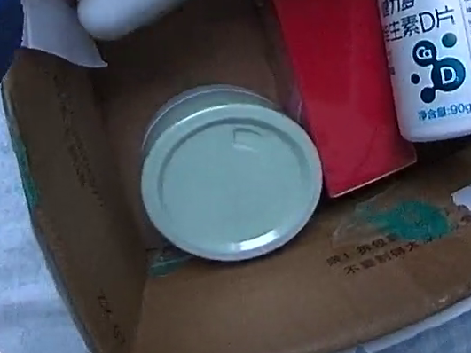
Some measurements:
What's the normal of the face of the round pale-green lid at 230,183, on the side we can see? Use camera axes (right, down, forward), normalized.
[0.19, 0.33, -0.92]

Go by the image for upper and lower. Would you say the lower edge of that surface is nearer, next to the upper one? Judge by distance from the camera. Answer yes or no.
No

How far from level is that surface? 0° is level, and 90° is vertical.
2°

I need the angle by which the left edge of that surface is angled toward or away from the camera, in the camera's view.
11° toward the camera

